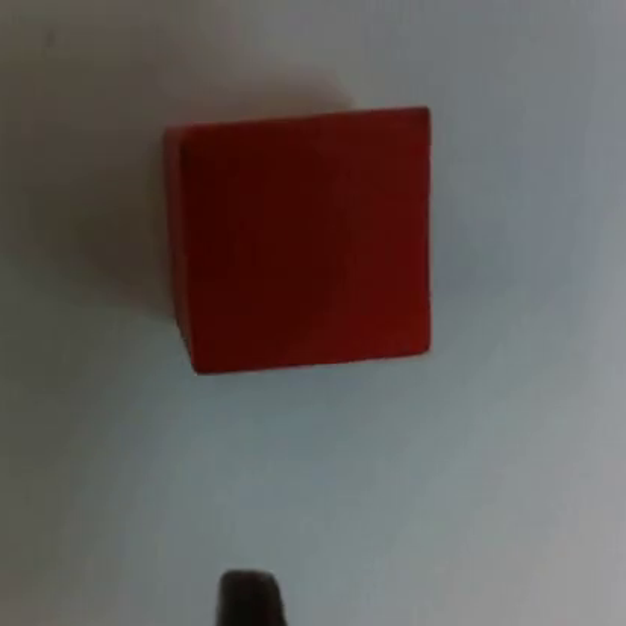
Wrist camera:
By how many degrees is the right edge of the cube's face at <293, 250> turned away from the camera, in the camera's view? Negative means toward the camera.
9
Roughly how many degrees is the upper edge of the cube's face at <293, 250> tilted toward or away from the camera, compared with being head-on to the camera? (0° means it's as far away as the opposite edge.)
3° toward the camera
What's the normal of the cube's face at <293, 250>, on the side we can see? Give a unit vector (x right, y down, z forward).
(0.18, 0.12, -0.97)
